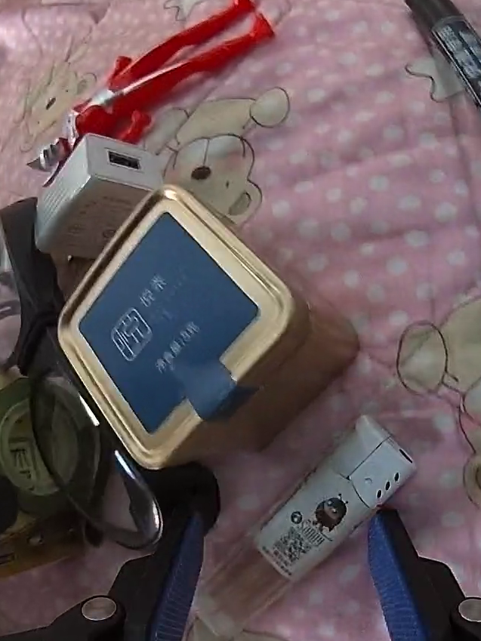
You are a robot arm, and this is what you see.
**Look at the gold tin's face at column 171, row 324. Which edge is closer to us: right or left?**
Right.

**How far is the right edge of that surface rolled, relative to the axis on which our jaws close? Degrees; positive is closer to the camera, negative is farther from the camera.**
23

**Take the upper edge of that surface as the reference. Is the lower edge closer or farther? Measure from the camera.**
Closer.

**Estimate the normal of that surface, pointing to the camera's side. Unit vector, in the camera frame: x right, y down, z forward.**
x=-0.46, y=-0.16, z=-0.87

